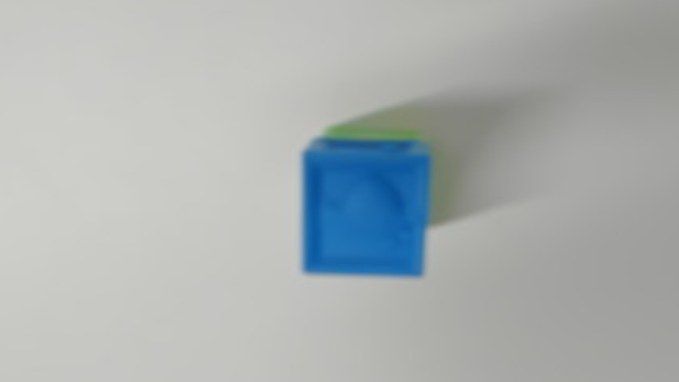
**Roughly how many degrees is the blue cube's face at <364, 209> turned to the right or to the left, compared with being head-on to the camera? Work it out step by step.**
Normal (right, down, forward): (-0.04, 0.16, -0.99)
Result: 0 deg.

